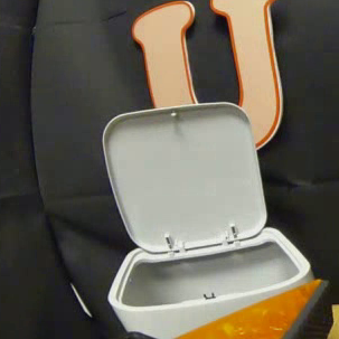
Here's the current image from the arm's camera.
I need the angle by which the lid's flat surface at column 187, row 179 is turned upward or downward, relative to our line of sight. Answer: down by 11 deg
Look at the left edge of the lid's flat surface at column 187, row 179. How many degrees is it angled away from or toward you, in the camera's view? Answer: toward by 3 deg
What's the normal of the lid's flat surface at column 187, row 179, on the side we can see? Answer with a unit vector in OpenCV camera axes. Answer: [-0.01, 0.17, -0.99]
